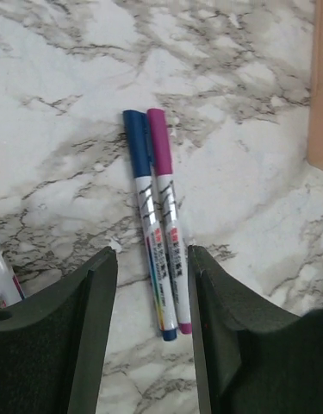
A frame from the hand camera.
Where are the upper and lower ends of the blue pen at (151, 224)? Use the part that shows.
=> (133, 109) and (169, 340)
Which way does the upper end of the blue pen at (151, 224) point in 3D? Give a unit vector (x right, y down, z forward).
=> [-0.15, -0.99, 0.03]
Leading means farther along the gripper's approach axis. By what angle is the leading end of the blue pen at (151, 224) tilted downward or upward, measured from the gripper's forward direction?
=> 39 deg upward
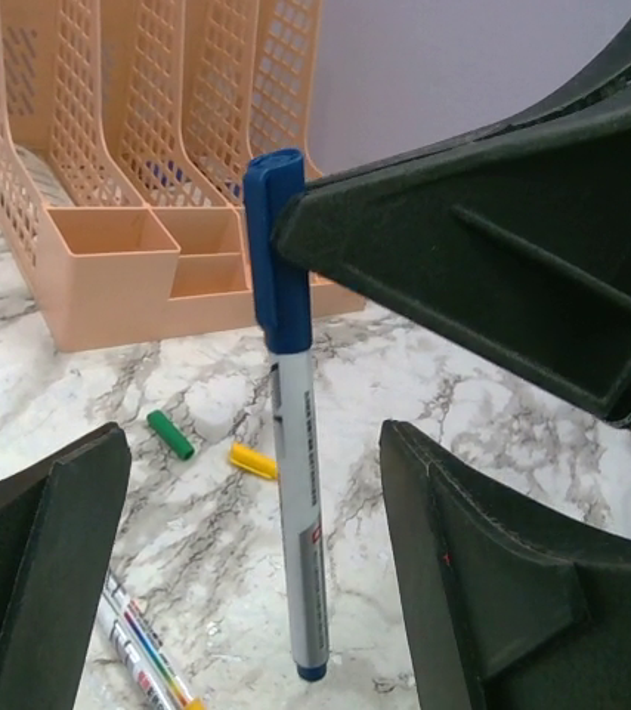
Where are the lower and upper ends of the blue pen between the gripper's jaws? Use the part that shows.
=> (320, 680) and (262, 151)
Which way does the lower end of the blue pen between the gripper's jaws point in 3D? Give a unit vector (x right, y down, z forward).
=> [0.09, 0.94, 0.34]
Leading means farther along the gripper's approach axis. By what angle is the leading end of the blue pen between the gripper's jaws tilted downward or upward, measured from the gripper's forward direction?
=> 60 deg upward
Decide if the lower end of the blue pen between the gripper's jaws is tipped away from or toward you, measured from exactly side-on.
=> away from me
